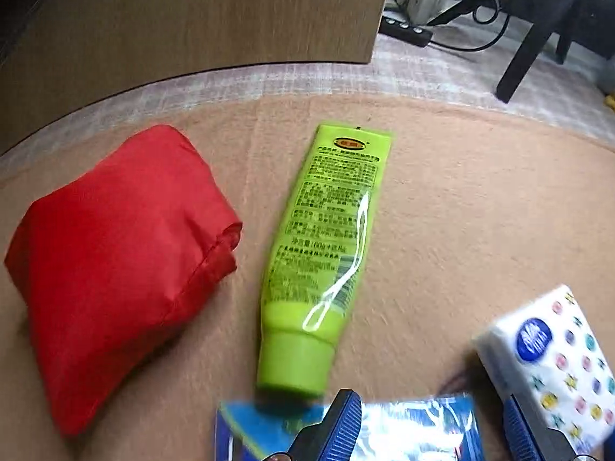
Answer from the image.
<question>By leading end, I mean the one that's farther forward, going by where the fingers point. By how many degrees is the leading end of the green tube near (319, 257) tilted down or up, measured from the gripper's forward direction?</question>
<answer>up by 48 degrees</answer>
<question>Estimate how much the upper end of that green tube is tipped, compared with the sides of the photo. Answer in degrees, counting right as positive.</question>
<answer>13</answer>
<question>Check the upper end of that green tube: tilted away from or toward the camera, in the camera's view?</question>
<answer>away</answer>
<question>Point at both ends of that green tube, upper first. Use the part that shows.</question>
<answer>(357, 124) and (295, 393)</answer>
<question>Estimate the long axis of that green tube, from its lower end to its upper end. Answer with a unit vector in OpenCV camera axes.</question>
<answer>[0.21, -0.76, 0.61]</answer>
